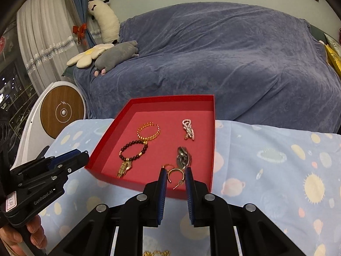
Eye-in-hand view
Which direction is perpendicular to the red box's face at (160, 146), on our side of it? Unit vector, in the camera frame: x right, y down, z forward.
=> [-0.19, -0.72, -0.66]
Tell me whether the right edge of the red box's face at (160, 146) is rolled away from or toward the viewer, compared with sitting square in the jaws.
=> Toward.
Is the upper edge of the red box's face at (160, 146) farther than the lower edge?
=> Yes.
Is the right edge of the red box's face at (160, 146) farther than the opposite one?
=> No.
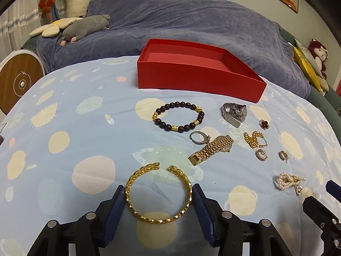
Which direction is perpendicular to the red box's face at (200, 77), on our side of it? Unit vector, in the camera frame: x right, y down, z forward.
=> [0.03, 0.71, -0.70]
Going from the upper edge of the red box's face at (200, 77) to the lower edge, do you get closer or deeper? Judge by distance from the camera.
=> Deeper.
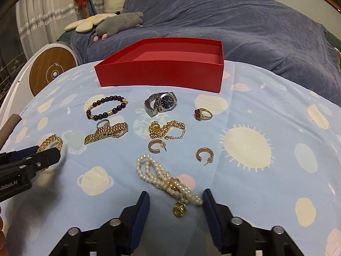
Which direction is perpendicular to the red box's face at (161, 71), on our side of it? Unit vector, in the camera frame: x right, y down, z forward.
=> [-0.26, 0.68, -0.68]
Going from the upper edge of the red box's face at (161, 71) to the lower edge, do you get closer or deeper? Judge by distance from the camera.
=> Deeper.
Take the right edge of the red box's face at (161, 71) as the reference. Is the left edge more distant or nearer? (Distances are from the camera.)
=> More distant.
